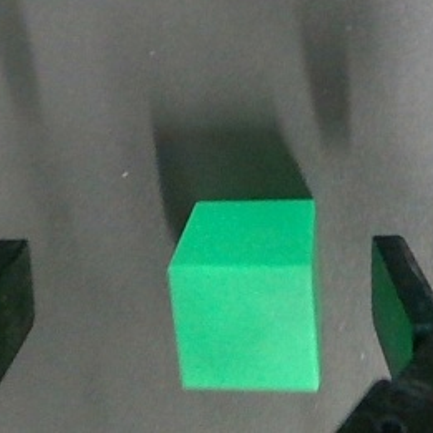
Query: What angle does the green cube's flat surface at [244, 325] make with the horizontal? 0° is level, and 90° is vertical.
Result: 6°
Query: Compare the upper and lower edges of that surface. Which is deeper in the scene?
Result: the lower edge
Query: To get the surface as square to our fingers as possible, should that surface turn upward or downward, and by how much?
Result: turn it upward by 2°
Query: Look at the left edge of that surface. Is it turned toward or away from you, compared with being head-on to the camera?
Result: away from me
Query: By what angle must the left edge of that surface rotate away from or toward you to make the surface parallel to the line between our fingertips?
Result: turn it toward me by 8°
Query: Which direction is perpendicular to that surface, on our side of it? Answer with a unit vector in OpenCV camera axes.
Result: [-0.17, 0.38, -0.91]
